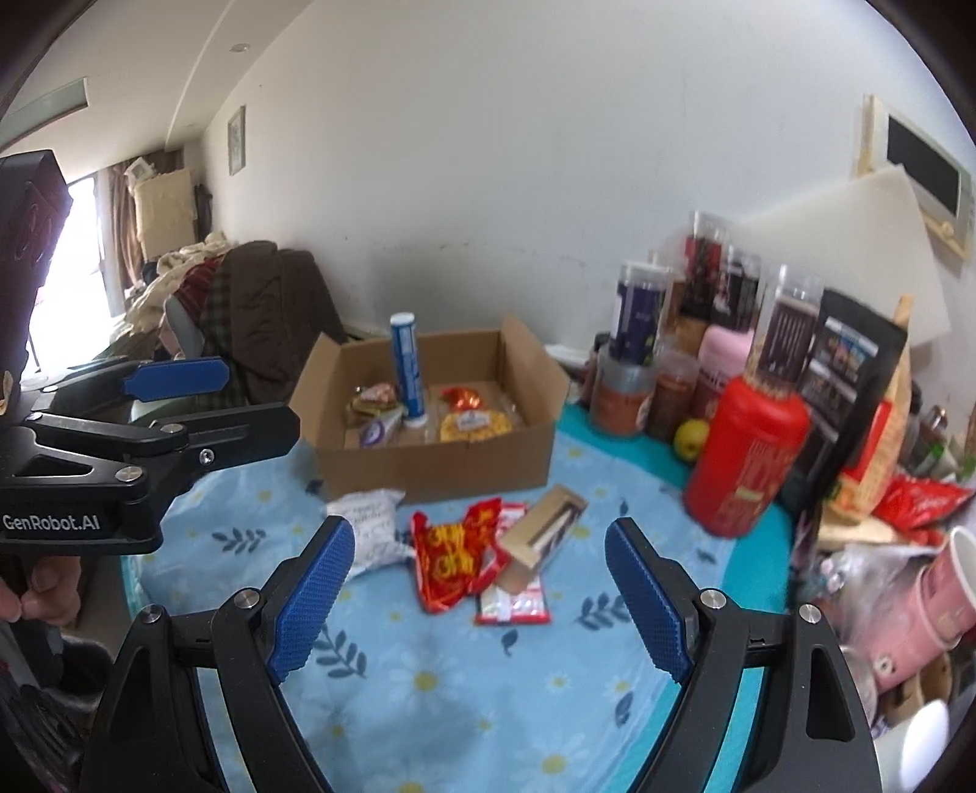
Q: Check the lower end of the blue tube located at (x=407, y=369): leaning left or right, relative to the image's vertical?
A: right
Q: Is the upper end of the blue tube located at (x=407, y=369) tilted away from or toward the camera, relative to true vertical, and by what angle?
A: 0 deg
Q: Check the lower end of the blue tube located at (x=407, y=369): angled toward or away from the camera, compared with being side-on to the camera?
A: away
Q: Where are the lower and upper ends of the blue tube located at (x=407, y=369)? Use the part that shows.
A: (x=416, y=426) and (x=399, y=313)
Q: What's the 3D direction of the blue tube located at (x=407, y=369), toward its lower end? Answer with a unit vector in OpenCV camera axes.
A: [0.03, 0.85, 0.52]
